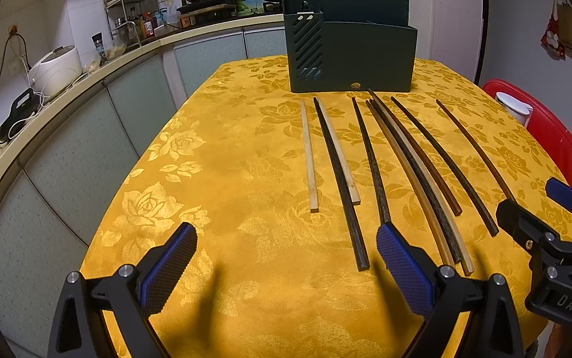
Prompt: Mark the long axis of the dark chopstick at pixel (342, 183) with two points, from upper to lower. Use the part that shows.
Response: (313, 97) and (364, 270)

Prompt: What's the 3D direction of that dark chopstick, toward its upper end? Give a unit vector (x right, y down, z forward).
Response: [-0.03, -0.70, 0.71]

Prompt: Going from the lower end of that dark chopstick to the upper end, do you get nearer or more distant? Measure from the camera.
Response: more distant

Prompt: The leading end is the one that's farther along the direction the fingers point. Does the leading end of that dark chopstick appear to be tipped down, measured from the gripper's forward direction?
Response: no

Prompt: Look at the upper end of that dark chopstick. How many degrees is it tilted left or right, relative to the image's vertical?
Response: 16° left

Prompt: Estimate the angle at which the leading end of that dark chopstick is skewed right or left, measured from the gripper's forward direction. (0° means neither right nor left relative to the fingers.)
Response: 1° left

